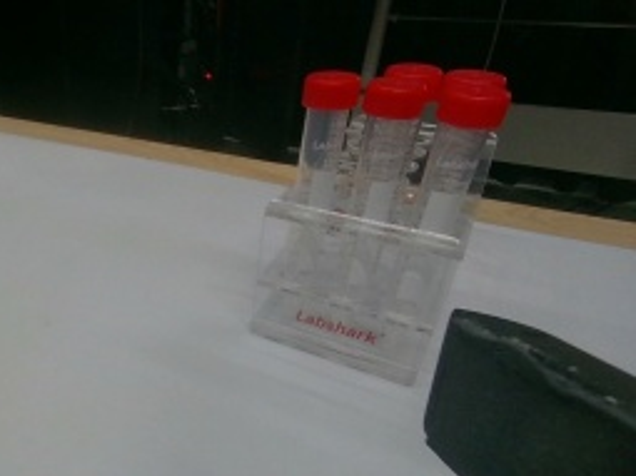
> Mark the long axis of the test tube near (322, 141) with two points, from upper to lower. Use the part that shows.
(334, 70) and (312, 207)
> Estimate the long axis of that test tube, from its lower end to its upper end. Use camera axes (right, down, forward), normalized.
(0.13, -0.82, -0.56)
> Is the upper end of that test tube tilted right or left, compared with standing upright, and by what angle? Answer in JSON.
{"direction": "left", "degrees": 1}
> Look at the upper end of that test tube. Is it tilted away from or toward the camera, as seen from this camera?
toward
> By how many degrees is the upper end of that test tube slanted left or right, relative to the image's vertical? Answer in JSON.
{"direction": "right", "degrees": 9}
